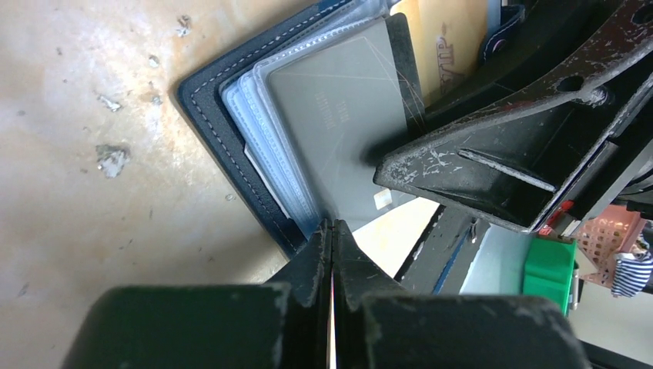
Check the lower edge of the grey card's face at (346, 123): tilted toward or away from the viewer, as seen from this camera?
away from the viewer
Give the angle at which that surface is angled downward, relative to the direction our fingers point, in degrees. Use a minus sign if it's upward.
-19
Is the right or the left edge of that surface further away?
the right edge
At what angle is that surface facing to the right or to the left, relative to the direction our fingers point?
to the right by 28 deg
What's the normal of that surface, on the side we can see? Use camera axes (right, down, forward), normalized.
x=0.44, y=0.45, z=-0.78
